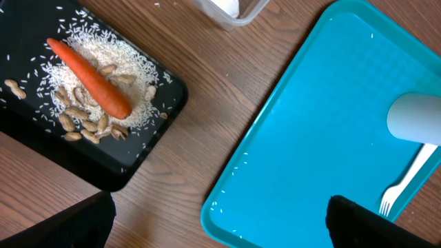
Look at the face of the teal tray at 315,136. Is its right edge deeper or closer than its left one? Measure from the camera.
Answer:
deeper
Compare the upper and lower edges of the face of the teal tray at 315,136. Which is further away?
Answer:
the lower edge
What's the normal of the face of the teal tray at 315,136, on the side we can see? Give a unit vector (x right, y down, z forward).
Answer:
(0.07, 0.20, -0.98)
